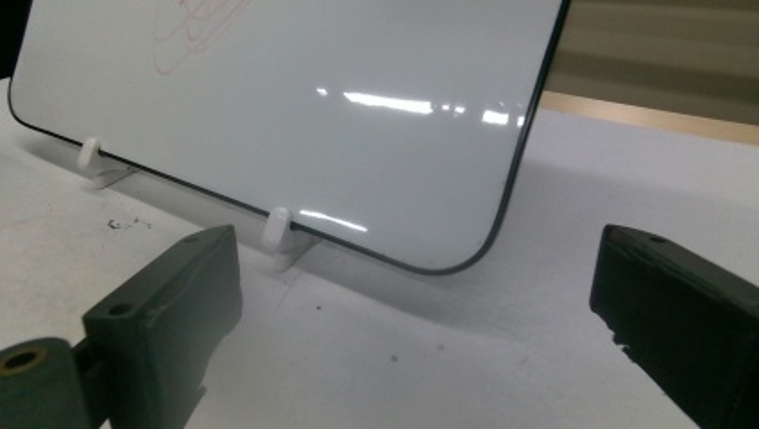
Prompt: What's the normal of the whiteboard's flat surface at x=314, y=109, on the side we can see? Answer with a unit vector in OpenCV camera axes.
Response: x=-0.36, y=-0.08, z=-0.93

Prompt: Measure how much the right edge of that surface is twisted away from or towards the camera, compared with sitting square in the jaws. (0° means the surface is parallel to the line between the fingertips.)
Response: towards by 22°

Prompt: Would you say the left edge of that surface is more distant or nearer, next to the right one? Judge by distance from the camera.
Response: more distant

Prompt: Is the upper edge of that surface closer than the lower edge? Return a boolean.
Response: false

